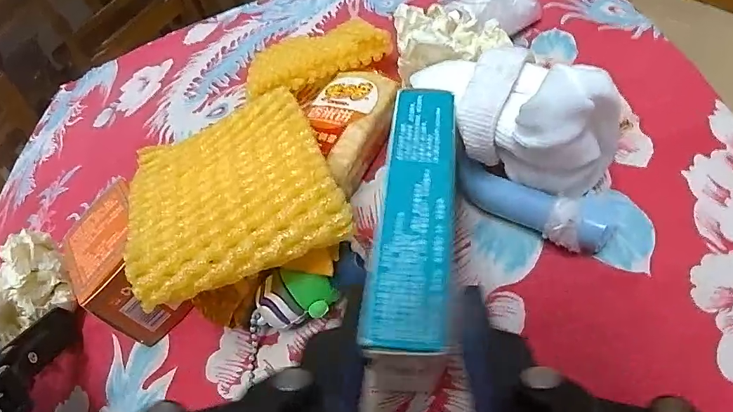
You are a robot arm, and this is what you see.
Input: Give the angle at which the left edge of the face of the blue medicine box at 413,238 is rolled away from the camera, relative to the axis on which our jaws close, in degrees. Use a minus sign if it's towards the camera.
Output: 0
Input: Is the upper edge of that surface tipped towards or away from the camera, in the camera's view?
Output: Away from the camera.
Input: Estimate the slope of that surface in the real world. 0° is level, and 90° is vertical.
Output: 11 degrees.
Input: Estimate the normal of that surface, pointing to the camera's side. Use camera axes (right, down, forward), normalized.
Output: x=-0.08, y=-0.57, z=-0.81
